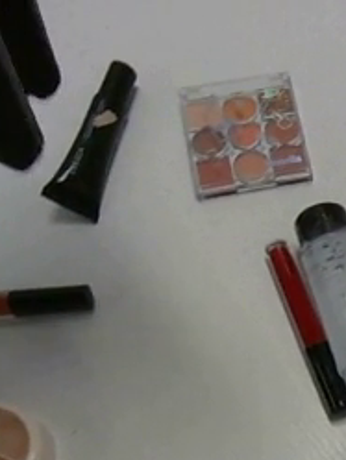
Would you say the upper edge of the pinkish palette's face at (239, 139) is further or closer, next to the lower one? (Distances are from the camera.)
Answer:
Further.
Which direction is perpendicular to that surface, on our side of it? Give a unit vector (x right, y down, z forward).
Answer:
(-0.24, -0.58, -0.78)
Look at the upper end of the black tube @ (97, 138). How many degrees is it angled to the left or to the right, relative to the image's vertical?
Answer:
22° right.
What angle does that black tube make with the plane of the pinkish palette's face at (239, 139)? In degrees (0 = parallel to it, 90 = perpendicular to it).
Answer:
2°.
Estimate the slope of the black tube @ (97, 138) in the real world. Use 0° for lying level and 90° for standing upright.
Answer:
1°.
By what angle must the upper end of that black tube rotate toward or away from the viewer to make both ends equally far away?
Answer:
Turn it 32° toward the viewer.
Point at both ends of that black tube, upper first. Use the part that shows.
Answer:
(127, 65) and (68, 210)
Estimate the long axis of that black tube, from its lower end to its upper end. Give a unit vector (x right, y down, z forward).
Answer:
(0.31, -0.83, 0.47)
